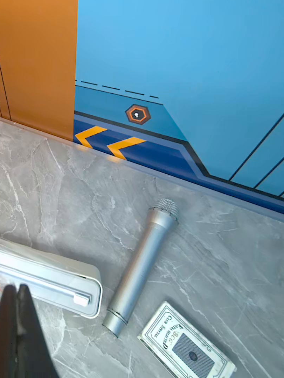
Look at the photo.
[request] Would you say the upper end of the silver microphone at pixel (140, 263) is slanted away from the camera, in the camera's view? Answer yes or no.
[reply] yes
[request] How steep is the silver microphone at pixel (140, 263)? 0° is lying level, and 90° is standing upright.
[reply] 4°
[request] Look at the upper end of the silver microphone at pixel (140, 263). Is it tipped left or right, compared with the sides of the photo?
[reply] right
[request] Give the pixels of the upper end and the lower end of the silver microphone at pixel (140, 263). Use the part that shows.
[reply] (169, 199) and (110, 332)
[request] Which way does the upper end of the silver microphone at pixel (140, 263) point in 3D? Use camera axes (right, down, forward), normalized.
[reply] [0.37, -0.75, 0.55]
